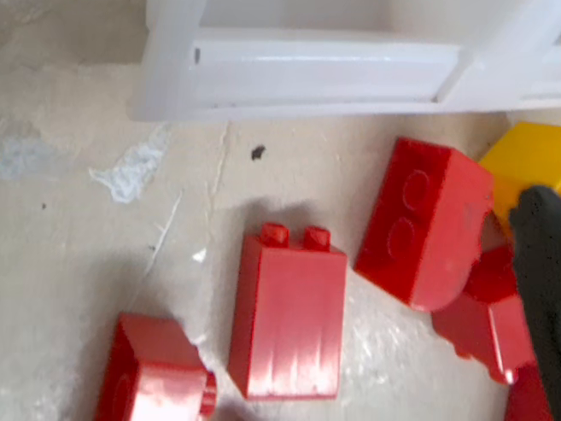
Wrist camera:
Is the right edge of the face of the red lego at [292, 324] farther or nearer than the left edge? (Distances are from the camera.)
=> Farther
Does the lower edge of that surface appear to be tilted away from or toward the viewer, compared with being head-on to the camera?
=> Away
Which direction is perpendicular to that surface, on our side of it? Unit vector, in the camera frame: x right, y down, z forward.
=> [0.39, 0.20, -0.90]
